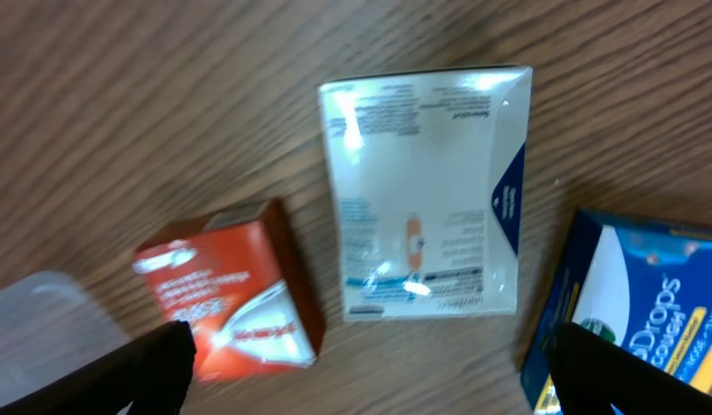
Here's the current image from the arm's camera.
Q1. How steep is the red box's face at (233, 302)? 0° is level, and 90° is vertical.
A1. 1°

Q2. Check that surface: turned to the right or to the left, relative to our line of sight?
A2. left

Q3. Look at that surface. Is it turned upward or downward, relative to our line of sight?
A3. down

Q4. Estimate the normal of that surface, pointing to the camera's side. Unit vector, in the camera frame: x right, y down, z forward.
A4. [-0.09, 0.33, -0.94]

